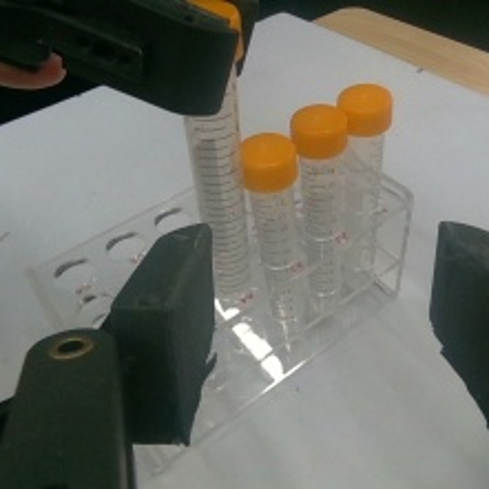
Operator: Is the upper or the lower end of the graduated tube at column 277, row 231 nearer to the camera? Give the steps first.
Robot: Ends: lower column 288, row 326; upper column 266, row 133
Axis, upper to lower (right, down, forward): [0.13, 0.70, 0.70]
Result: The upper end.
